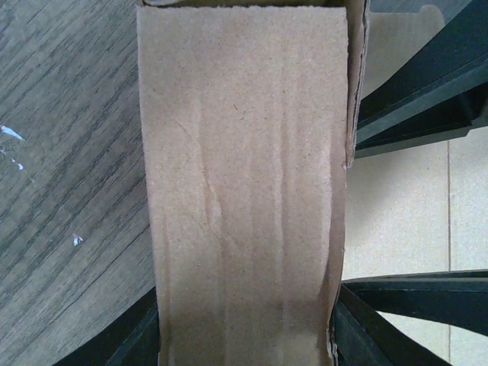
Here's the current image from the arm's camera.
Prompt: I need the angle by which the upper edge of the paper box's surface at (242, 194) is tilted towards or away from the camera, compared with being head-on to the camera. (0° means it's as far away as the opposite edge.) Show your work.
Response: Normal (right, down, forward): [0.06, 0.07, -1.00]
Result: towards by 6 degrees

